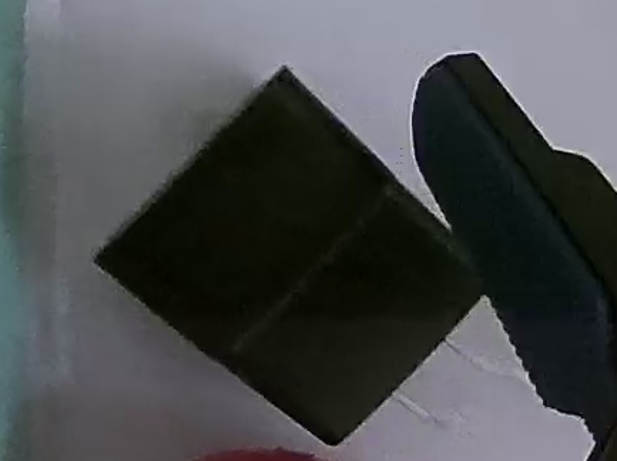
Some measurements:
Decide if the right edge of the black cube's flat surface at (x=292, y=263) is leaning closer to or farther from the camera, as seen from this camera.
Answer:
Farther.
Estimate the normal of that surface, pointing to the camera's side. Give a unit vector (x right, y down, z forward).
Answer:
[0.16, 0.12, -0.98]
